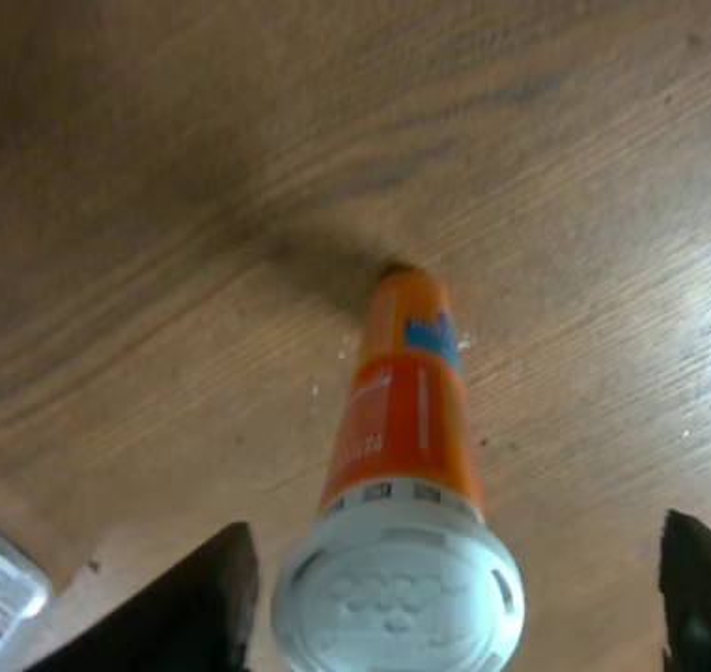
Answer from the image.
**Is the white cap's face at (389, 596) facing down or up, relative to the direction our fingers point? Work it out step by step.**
Normal (right, down, forward): (-0.12, 0.27, -0.95)
Fingers: (0.13, -0.42, 0.90)
Result: Up

